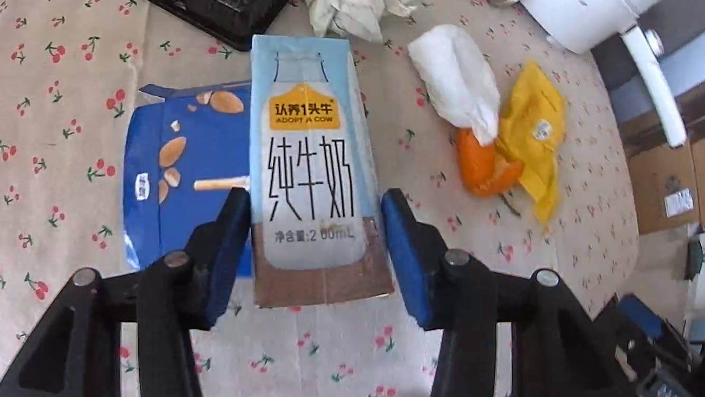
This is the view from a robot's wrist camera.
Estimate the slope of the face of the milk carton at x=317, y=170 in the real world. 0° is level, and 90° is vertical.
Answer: 14°
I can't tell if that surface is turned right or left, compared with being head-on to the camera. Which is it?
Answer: right
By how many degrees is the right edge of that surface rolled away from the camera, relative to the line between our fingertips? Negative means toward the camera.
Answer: 8
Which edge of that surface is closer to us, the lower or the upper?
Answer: lower
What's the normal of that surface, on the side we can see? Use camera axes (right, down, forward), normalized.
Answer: [0.26, -0.32, -0.91]
